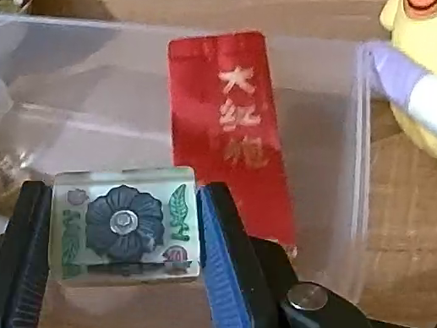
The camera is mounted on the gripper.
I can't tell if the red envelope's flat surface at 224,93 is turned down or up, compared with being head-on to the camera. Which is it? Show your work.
Normal (right, down, forward): (-0.03, -0.25, -0.97)
Result: Up.
